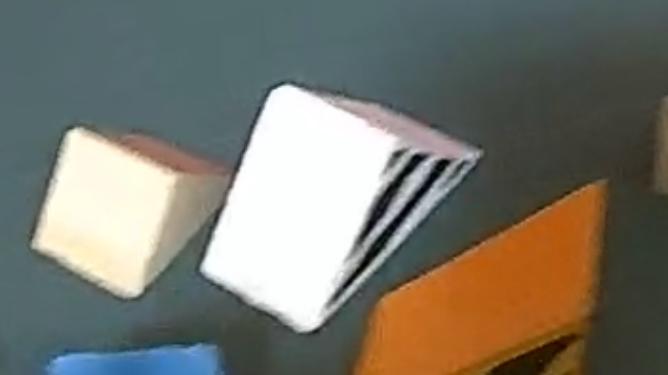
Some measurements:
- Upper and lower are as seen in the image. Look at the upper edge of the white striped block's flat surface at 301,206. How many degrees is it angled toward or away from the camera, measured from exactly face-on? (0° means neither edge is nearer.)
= away by 1 deg
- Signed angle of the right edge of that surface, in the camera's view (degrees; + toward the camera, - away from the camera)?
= 28
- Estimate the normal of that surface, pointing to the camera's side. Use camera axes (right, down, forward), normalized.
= (-0.45, -0.02, -0.89)
